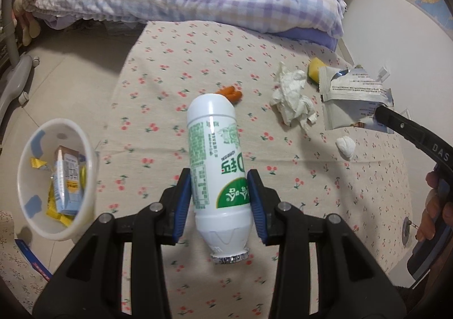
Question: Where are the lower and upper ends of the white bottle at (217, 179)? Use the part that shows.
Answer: (228, 263) and (208, 93)

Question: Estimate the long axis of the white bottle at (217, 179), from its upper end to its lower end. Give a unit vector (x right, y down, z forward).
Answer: x=0.13, y=0.97, z=-0.21

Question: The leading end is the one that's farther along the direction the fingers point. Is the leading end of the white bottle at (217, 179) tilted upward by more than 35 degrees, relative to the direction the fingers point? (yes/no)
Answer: Yes.

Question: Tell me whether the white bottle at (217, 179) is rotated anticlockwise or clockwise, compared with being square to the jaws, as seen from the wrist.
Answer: Anticlockwise.

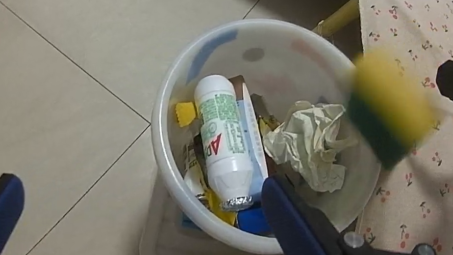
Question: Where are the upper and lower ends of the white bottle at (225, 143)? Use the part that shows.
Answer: (213, 74) and (234, 211)

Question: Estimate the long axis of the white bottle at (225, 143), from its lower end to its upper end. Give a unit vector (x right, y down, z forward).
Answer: x=-0.16, y=-0.90, z=0.40

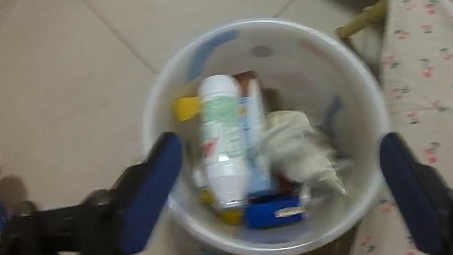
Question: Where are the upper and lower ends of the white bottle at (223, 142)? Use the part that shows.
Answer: (217, 75) and (231, 209)

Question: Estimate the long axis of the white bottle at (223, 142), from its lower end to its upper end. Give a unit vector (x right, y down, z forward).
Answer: x=-0.08, y=-0.94, z=0.33

